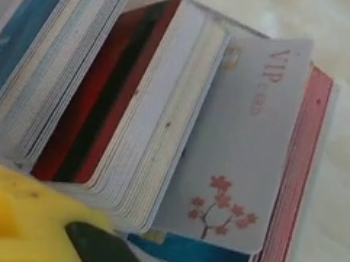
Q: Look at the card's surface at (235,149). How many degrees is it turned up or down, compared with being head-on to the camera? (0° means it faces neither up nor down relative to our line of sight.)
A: up by 39°
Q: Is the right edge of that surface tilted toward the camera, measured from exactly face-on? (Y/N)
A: Y
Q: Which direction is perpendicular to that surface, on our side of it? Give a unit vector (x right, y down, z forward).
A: x=-0.26, y=-0.63, z=-0.73
